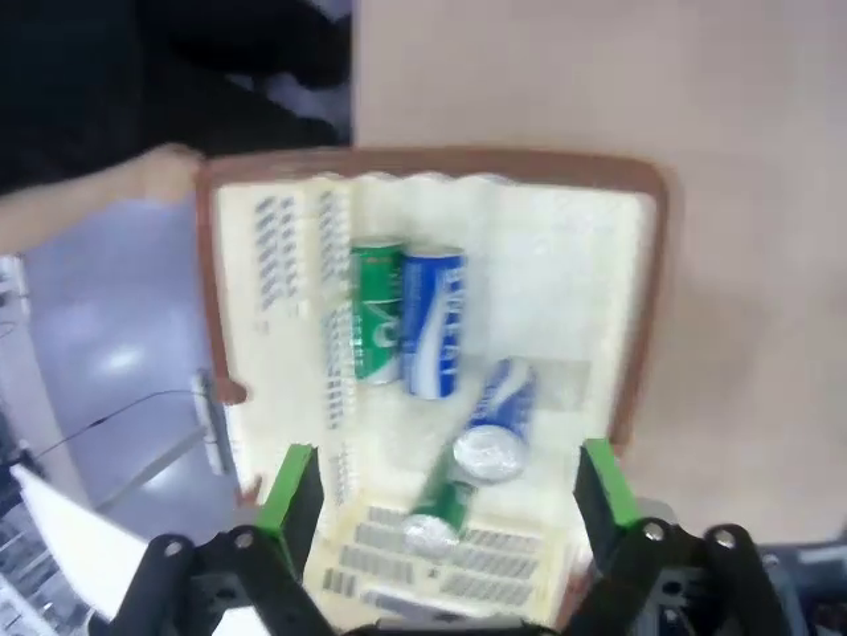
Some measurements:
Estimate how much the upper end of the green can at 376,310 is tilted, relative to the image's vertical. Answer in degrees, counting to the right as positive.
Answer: 0
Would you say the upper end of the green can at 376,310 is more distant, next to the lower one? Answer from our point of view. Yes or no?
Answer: No.
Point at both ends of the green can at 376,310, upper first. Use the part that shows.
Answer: 376,237 and 376,383
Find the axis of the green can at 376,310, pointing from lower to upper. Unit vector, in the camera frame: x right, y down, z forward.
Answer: (0.03, -0.93, -0.36)
